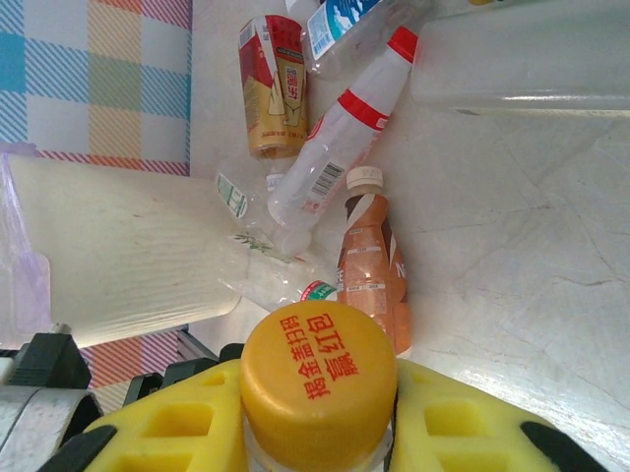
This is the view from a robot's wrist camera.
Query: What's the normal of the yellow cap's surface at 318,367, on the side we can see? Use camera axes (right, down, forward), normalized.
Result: x=-0.01, y=-0.76, z=-0.65
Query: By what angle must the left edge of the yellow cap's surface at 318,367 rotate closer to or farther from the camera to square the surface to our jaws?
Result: 0 degrees
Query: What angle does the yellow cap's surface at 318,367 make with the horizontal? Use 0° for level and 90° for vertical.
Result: 67 degrees
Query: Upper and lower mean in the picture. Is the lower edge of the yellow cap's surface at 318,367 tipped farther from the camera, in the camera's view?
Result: No
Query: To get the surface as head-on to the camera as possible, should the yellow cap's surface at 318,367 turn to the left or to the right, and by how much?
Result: 0 degrees
